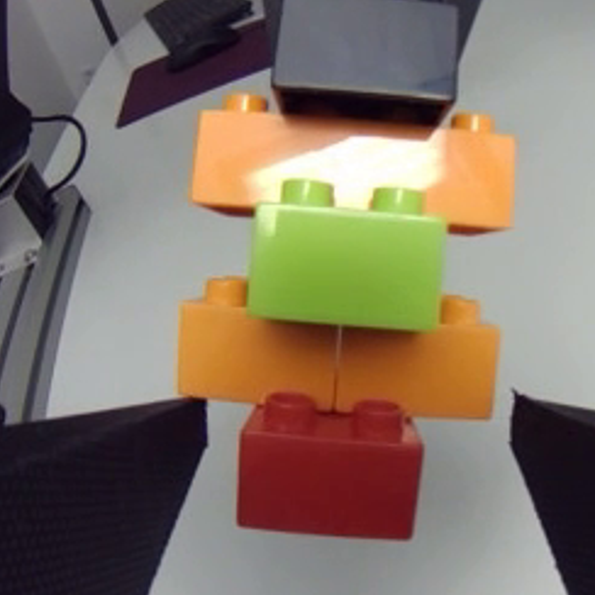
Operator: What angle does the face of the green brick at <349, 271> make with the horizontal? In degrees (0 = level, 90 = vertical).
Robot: 52°.
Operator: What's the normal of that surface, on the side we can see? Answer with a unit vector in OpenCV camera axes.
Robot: (-0.09, 0.12, -0.99)
